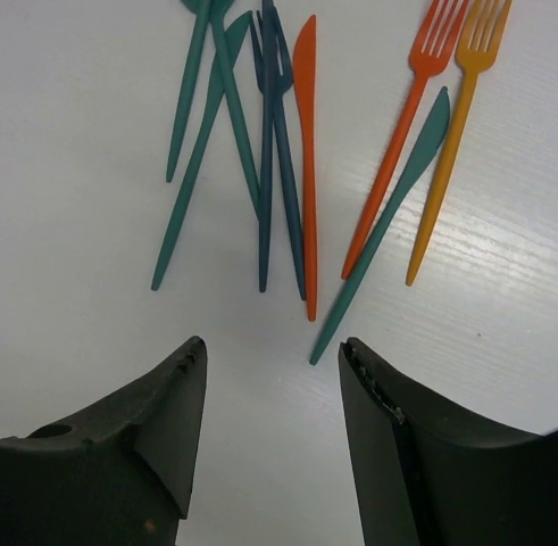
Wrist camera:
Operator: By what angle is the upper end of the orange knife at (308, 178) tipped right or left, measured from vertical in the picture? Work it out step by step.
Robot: Ends: upper (303, 15); lower (313, 321)
Result: 2 degrees left
